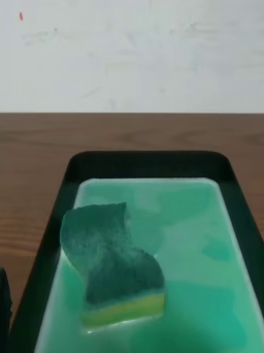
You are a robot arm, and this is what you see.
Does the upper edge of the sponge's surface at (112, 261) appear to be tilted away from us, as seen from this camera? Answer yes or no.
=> Yes.
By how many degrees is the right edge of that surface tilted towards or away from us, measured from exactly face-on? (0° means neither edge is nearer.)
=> 4° towards us.
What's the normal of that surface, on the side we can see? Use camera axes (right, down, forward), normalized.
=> (-0.01, -0.81, -0.58)
